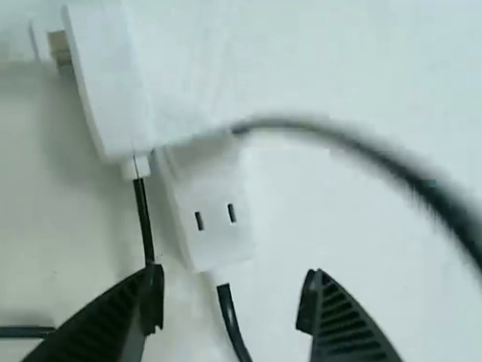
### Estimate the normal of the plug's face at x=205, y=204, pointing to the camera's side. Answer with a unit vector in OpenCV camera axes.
[0.29, -0.08, -0.95]

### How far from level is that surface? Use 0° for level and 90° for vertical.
1 deg

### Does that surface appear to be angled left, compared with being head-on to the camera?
no

